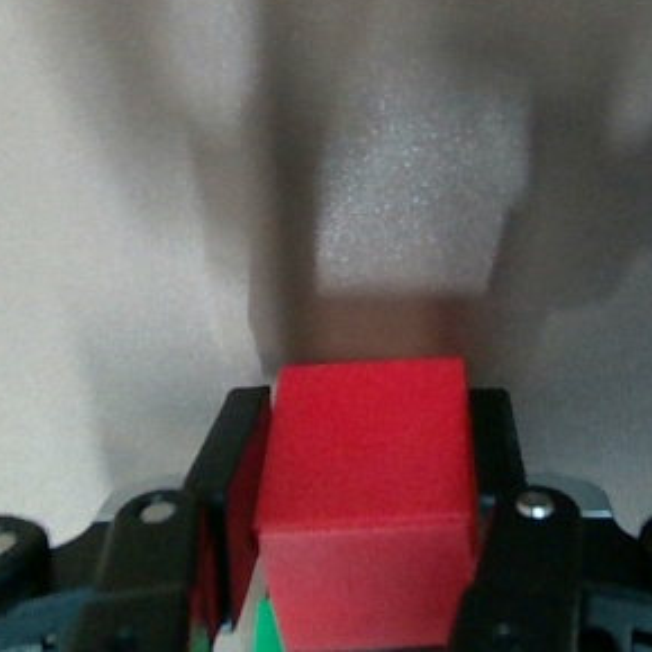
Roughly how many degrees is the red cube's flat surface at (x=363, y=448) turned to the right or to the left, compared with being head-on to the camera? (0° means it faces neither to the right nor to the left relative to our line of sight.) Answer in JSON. {"direction": "left", "degrees": 9}
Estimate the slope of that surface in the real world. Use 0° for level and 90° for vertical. 85°
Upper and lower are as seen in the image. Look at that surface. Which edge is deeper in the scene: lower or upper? the upper edge
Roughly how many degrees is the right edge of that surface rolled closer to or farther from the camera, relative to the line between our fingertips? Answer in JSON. {"direction": "closer", "degrees": 4}
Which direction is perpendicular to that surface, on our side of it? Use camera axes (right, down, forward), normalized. [-0.15, -0.69, -0.70]
